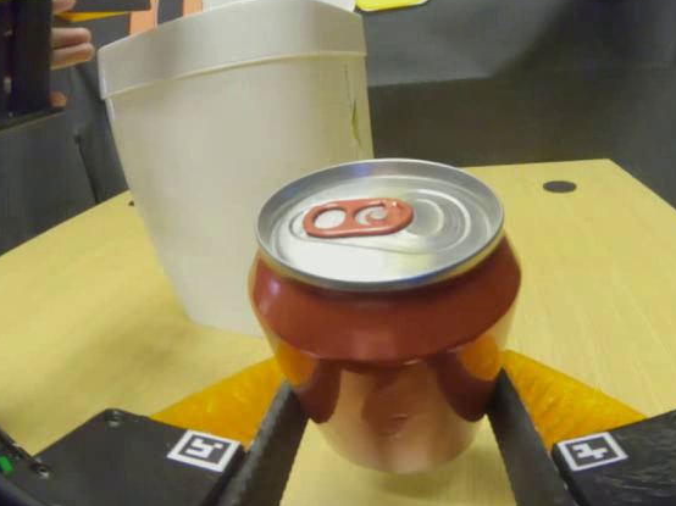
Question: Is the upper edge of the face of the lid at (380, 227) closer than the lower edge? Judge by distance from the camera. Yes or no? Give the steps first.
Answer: Normal (right, down, forward): (-0.15, -0.70, -0.70)
Result: No

